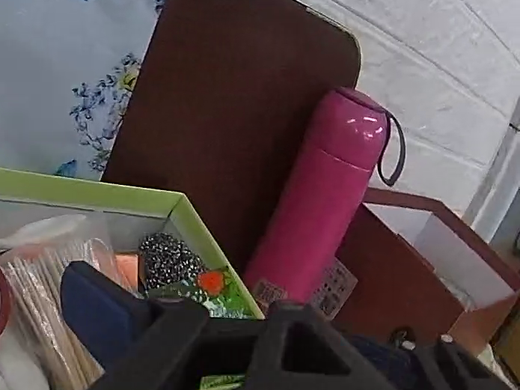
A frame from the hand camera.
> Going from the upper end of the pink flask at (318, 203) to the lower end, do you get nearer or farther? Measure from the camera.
Farther
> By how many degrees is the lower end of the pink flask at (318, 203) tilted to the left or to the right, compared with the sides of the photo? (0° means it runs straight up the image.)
Left by 26 degrees
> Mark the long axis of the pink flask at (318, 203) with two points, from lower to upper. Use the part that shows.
(262, 307) and (364, 95)
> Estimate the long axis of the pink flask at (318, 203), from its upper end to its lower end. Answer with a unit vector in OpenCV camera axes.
[-0.42, 0.86, 0.28]
